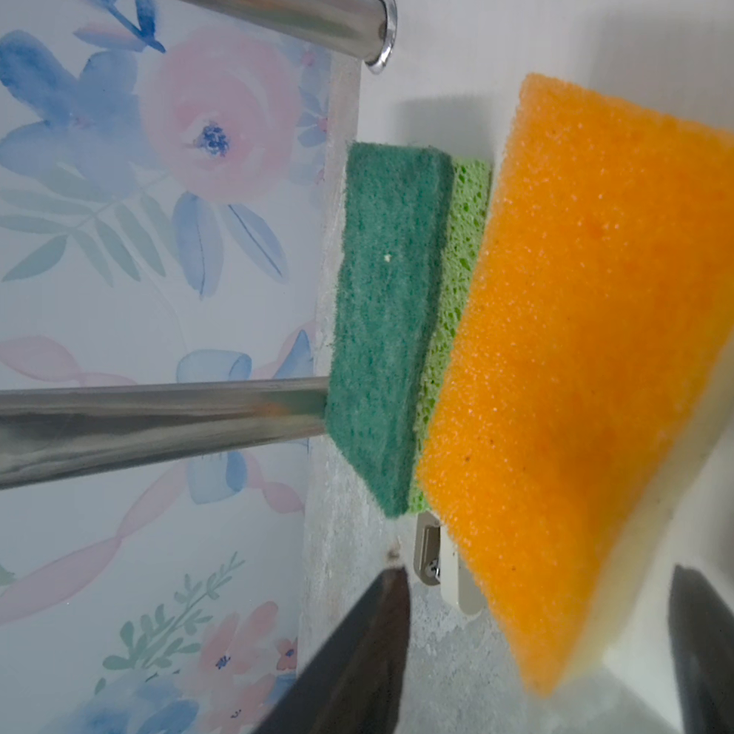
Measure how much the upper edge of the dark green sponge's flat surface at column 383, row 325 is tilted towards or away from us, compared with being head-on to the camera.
2° towards
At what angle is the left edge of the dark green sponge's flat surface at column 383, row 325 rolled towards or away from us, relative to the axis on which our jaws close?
48° away
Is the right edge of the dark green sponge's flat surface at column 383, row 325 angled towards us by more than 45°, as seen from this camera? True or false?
True
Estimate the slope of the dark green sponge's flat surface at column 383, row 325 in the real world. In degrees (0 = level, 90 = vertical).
1°
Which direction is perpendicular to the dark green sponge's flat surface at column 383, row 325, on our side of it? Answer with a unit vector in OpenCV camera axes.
[-0.92, 0.05, -0.40]
